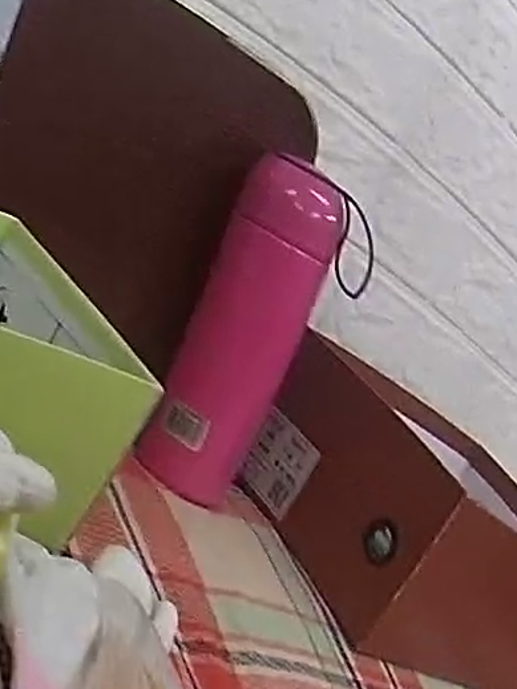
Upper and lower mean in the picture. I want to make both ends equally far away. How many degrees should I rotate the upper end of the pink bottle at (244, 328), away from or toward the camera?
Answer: Turn it 7 degrees away from the camera
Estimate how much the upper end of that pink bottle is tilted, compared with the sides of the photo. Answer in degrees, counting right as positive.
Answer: 20
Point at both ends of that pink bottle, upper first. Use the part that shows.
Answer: (298, 159) and (176, 492)
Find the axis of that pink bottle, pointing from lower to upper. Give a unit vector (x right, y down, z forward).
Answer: [0.41, -0.90, -0.12]
